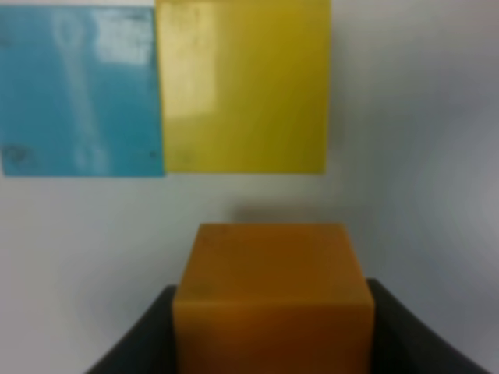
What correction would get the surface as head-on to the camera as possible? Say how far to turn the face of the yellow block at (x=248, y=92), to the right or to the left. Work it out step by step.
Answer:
Normal (right, down, forward): (0.06, 0.28, -0.96)
Result: Turn it to the left by 3°
